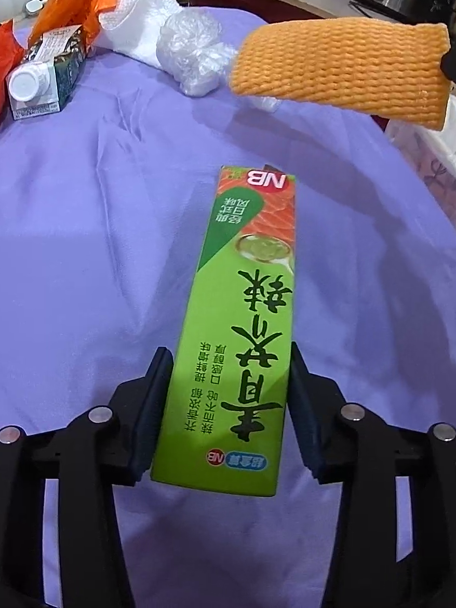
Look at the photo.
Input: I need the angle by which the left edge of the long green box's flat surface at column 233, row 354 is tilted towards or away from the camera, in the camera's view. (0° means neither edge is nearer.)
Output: 3° towards
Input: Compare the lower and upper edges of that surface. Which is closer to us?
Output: Lower
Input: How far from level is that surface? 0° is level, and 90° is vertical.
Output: 10°
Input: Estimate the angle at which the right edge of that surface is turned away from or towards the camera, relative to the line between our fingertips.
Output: 1° away
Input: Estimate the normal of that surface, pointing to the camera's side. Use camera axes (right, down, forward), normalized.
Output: (0.04, -0.48, -0.88)
